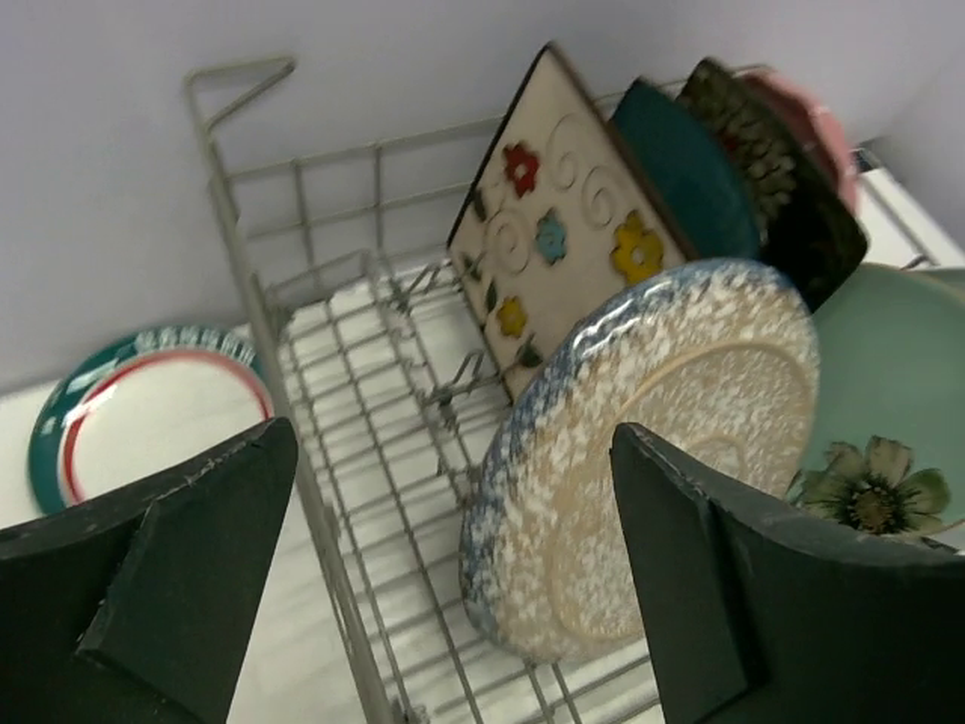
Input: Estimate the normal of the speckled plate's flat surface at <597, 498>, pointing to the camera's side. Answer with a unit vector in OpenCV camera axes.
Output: x=0.48, y=0.38, z=-0.79
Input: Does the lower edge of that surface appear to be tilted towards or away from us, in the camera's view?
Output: Away
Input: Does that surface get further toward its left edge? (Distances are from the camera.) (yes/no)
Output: No
